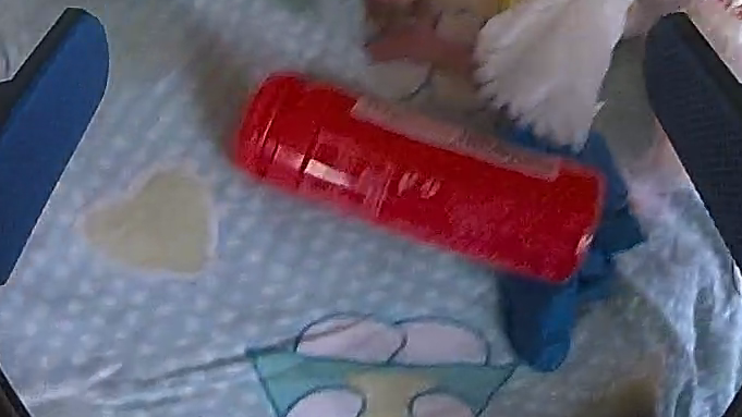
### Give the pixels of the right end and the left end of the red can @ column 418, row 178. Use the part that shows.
column 592, row 237 and column 248, row 104

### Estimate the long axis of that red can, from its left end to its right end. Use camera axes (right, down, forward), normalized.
[0.92, 0.40, -0.02]

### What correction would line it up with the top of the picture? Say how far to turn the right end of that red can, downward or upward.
turn it 21° up

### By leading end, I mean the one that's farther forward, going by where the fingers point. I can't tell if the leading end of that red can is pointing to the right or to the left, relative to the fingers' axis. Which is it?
left

